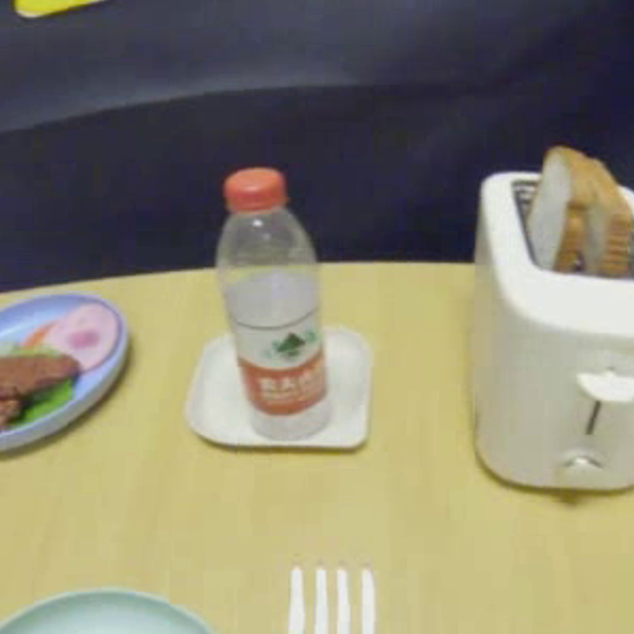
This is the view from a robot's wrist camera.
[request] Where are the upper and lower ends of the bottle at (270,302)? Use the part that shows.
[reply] (251,168) and (292,439)
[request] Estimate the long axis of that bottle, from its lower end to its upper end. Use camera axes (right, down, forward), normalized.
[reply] x=-0.07, y=-0.84, z=-0.54
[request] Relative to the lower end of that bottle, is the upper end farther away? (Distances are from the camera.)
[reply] Nope.
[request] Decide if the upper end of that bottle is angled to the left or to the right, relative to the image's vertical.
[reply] Left.
